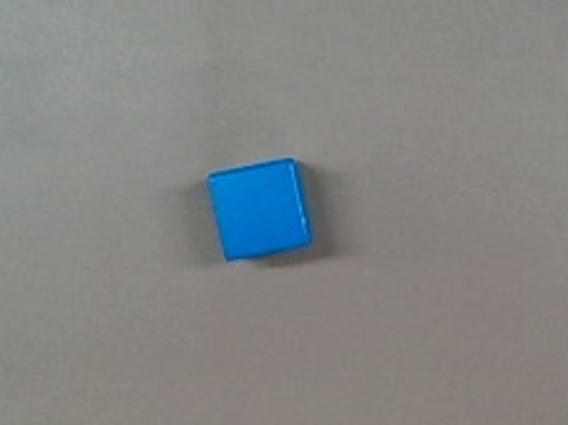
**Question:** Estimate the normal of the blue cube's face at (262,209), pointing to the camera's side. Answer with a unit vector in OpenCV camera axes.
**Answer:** (-0.17, 0.08, -0.98)

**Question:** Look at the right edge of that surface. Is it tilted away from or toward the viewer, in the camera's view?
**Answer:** Toward.

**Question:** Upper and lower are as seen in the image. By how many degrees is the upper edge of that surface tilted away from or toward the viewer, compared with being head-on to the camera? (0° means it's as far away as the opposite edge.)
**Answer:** 4° toward.

